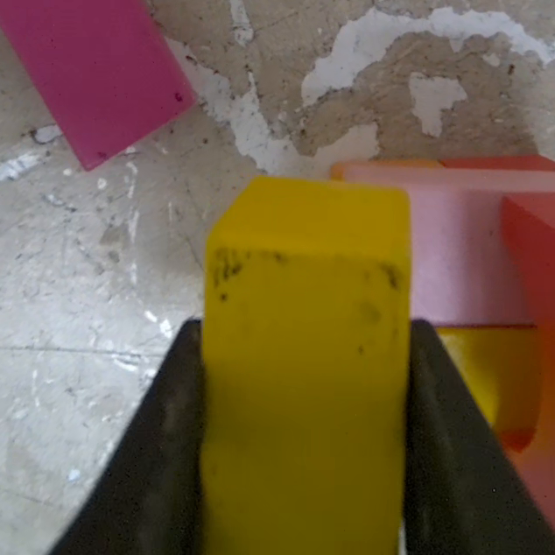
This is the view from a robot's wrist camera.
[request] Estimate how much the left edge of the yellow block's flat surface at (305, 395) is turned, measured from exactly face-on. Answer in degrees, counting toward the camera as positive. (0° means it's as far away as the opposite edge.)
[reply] -5
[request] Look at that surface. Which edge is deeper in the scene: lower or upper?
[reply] The lower edge
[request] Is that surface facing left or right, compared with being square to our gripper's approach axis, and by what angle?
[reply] Left by 6°
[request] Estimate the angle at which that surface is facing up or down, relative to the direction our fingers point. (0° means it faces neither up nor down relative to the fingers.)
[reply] Up by 27°
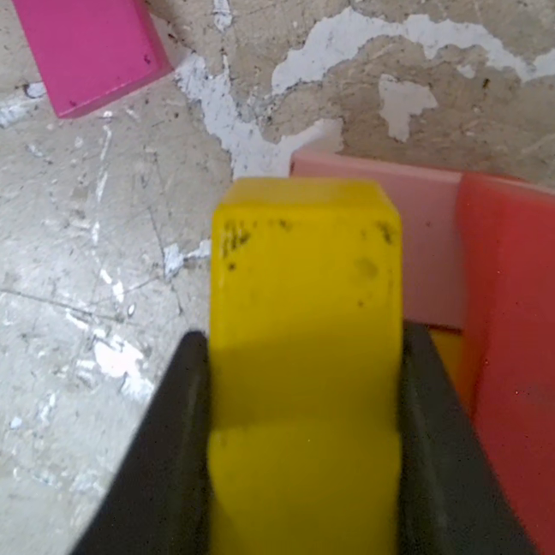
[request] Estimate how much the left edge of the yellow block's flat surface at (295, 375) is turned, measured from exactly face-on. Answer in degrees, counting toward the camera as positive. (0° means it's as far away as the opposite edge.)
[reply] 2
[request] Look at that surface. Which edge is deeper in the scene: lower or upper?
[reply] The lower edge
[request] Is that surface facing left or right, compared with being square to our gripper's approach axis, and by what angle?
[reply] Right by 1°
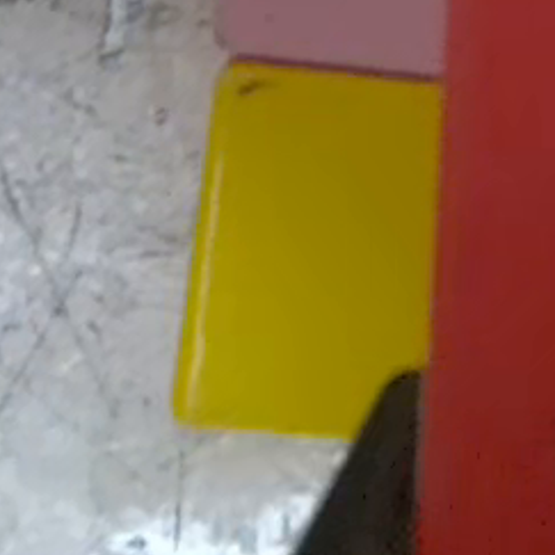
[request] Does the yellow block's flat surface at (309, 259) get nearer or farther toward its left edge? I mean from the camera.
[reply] Farther
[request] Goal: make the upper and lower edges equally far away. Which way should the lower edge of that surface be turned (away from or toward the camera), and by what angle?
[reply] Turn it toward the camera by 18°
